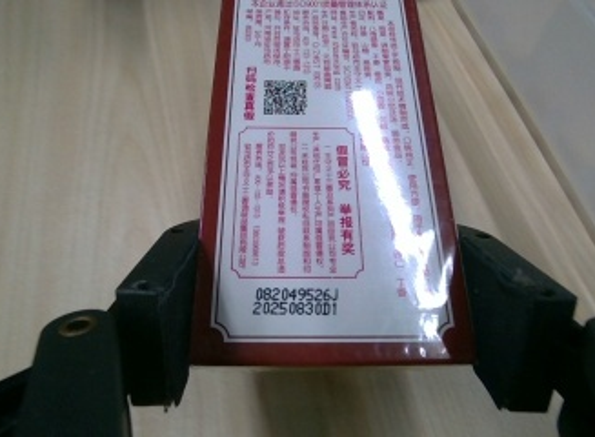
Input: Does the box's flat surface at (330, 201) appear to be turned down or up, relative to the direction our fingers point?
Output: Up.
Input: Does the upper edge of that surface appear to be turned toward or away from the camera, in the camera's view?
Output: Away.
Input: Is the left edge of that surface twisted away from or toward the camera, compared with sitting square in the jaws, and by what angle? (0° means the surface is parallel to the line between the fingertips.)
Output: Away by 1 degree.
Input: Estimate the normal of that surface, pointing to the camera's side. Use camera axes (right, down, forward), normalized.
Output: (0.03, -0.33, -0.94)
